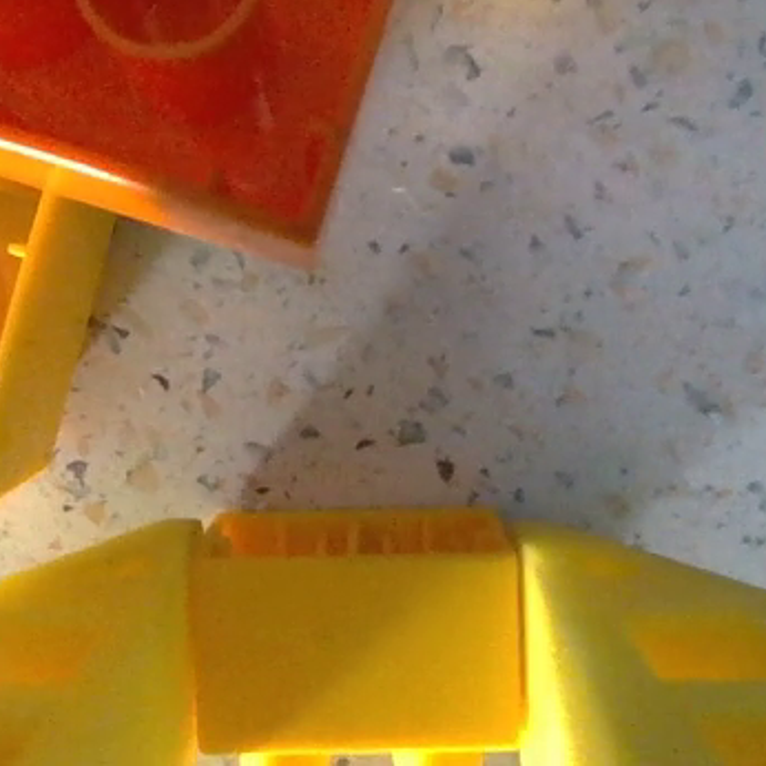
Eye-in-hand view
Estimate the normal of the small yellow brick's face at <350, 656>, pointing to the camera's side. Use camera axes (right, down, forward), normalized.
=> (0.05, 0.08, -1.00)
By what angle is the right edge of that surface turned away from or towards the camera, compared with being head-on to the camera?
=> 1° away
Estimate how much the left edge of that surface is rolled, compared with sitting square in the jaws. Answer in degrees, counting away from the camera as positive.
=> -1
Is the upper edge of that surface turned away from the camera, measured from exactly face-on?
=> No
